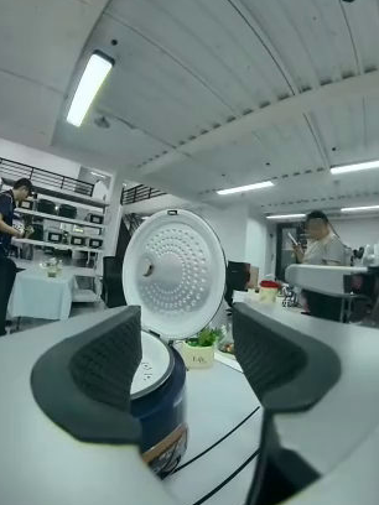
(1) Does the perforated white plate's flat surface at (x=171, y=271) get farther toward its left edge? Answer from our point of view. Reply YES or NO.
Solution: YES
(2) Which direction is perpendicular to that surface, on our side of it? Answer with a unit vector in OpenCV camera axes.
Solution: [-0.53, -0.09, -0.84]
